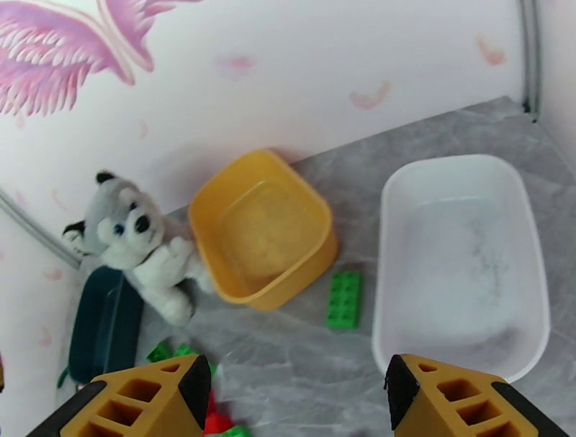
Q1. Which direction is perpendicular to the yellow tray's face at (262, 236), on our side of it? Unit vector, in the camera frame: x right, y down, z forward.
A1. x=-0.42, y=-0.55, z=-0.72

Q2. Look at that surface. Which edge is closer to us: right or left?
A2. right

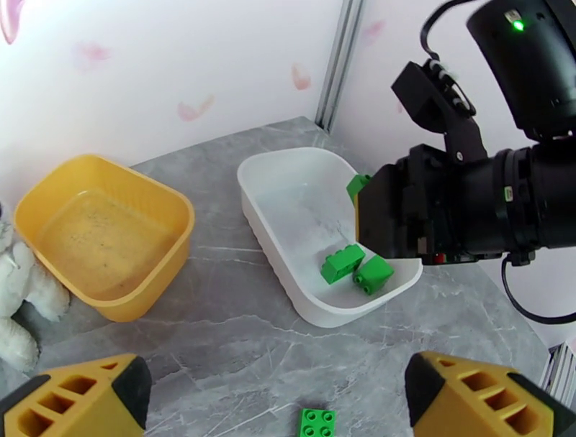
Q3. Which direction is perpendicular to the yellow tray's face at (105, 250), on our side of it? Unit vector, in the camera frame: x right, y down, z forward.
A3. x=0.18, y=-0.67, z=-0.72

